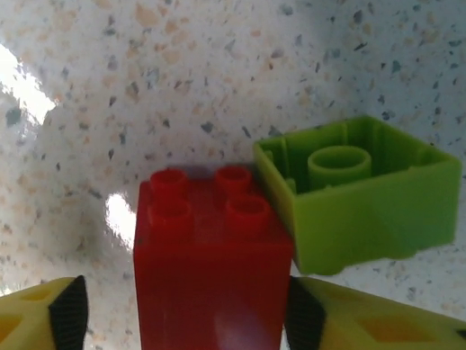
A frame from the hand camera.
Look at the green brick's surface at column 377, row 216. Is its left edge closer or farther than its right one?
Closer
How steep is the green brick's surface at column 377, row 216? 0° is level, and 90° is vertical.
4°
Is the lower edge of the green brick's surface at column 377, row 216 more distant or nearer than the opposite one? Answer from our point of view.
More distant
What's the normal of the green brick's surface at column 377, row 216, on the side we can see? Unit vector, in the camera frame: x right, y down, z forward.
(0.15, 0.38, -0.91)
